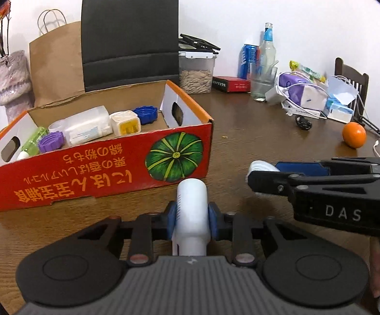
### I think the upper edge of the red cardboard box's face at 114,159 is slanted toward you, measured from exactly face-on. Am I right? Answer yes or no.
Yes

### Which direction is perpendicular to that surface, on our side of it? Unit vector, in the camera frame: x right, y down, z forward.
x=0.31, y=0.59, z=-0.75

